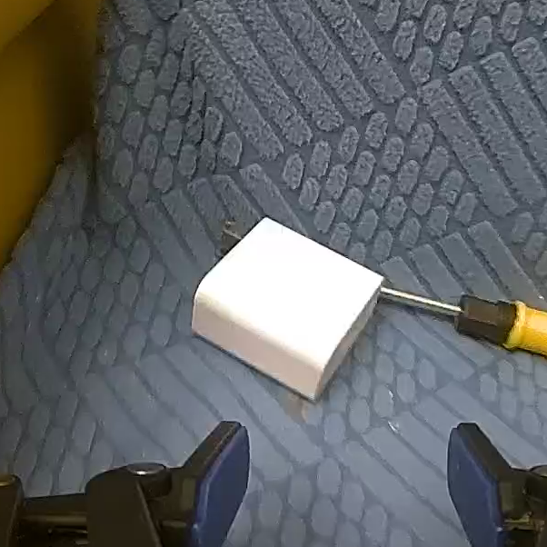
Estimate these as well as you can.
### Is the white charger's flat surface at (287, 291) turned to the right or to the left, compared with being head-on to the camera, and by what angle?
Right by 10°.

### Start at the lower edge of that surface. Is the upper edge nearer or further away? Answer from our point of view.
Further away.

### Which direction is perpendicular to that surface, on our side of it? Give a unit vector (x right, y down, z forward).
x=0.12, y=-0.64, z=-0.76

